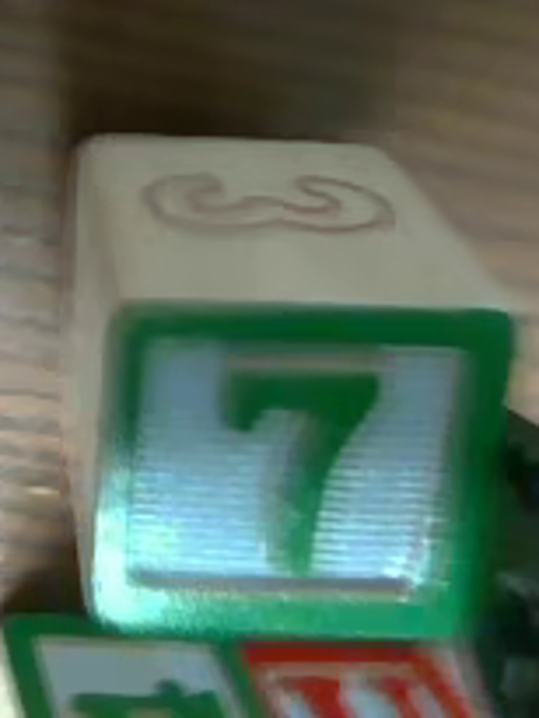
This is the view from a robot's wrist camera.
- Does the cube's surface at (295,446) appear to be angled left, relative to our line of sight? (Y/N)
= N
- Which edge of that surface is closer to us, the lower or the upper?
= Upper
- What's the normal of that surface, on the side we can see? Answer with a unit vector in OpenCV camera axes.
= x=0.27, y=0.41, z=-0.87
